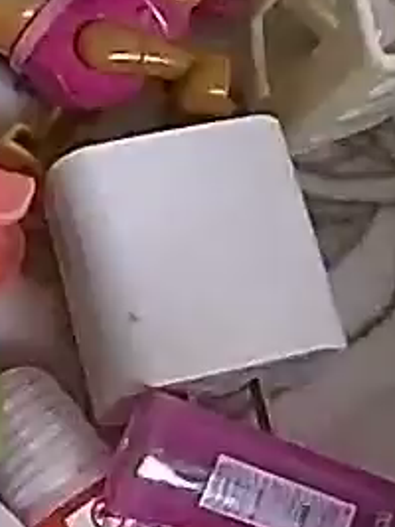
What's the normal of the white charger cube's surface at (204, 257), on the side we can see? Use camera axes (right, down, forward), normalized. x=0.23, y=-0.33, z=-0.91
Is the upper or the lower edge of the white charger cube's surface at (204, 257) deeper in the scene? upper
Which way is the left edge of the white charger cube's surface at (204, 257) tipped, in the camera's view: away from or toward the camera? toward
